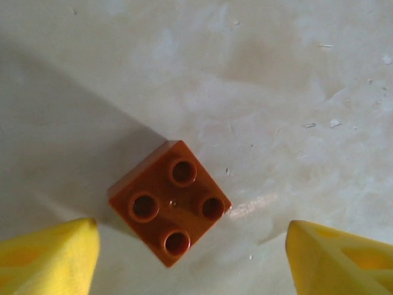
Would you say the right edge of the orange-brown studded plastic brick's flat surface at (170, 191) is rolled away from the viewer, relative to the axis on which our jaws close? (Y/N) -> Y
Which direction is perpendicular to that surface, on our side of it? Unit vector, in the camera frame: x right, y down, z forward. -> [0.31, -0.02, -0.95]
